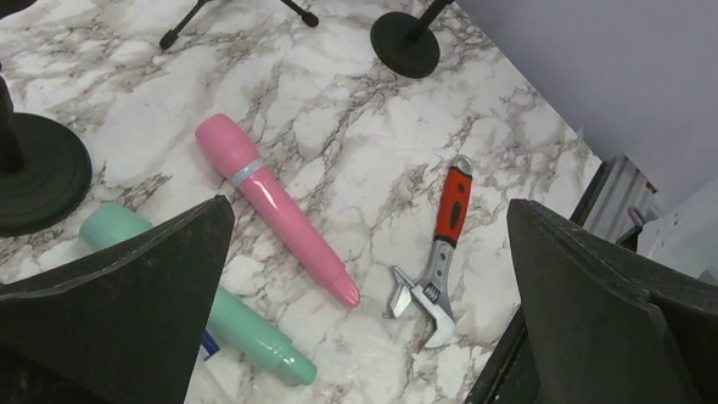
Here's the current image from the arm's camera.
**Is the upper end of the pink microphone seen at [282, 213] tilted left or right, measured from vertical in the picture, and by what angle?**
39° left

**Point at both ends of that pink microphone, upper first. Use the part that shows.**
[206, 120] and [357, 304]

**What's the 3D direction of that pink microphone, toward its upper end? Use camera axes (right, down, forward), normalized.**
[-0.63, -0.77, -0.07]

